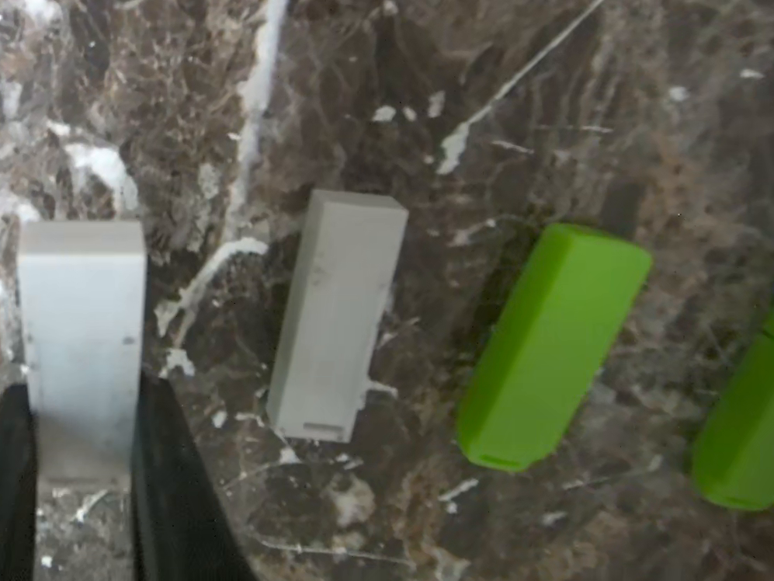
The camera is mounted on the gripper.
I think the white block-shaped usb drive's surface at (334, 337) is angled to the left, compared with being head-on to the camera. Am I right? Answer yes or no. No
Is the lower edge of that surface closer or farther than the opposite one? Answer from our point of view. Farther
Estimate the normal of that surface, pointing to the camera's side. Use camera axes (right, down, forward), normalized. x=0.42, y=0.52, z=-0.74
